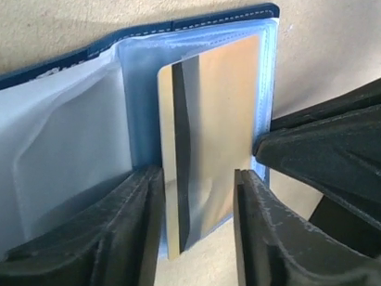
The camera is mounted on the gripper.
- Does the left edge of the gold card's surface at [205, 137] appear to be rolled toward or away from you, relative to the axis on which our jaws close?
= Toward.
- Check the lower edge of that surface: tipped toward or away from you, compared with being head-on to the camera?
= Away.
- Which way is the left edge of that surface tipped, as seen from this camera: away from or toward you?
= Toward.
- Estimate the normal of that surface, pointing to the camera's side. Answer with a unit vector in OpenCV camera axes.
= [0.63, 0.34, -0.70]
